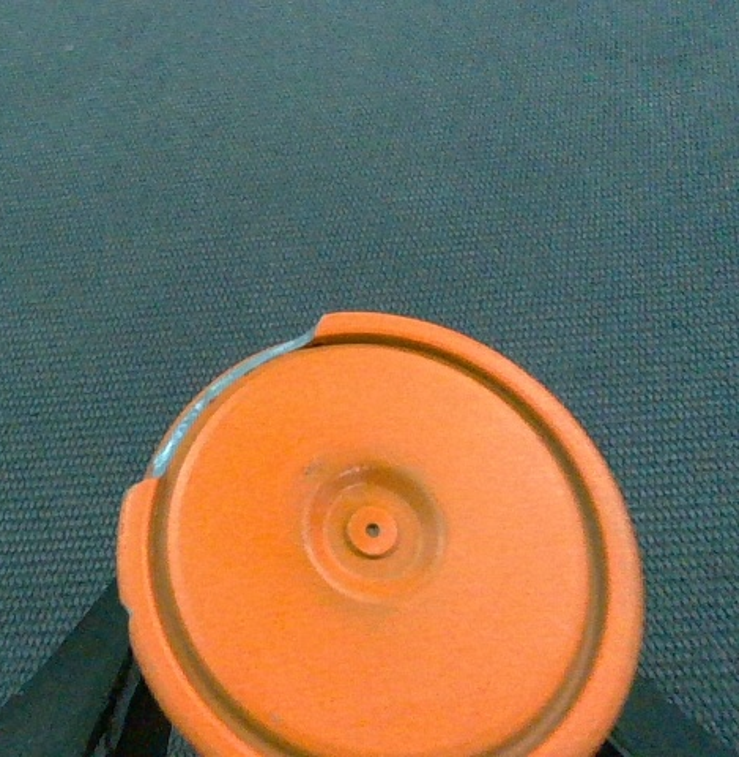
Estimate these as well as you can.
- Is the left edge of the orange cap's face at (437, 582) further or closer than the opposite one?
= closer
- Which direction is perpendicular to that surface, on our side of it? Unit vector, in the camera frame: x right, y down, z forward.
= x=0.15, y=-0.36, z=-0.92
